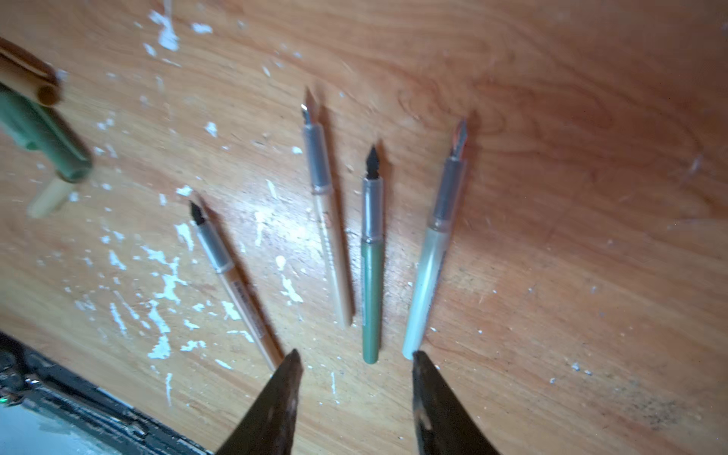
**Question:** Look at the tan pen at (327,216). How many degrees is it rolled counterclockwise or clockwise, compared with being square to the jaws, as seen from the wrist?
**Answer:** Counterclockwise by 8°

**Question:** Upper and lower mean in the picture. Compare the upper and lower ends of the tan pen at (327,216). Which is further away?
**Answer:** Lower

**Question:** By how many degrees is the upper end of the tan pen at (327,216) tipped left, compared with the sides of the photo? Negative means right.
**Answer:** 10

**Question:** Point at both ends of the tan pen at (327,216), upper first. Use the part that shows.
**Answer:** (308,103) and (345,326)

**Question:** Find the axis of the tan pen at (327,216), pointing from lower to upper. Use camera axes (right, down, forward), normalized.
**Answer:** x=-0.12, y=-0.93, z=-0.35

